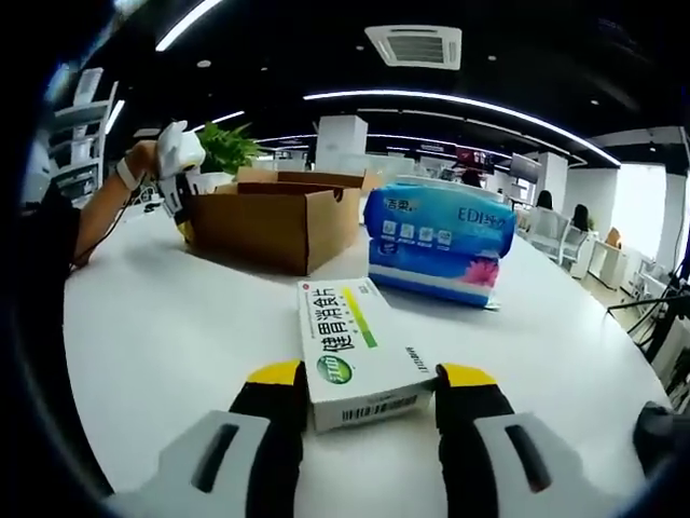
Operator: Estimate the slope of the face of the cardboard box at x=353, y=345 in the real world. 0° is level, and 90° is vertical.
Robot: 4°
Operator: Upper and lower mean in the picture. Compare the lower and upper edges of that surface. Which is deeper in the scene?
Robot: The upper edge
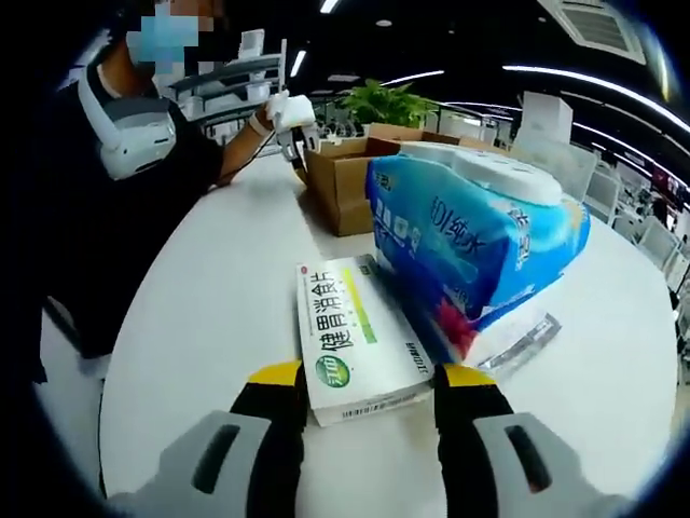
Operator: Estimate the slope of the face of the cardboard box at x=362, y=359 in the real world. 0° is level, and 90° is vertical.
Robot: 2°
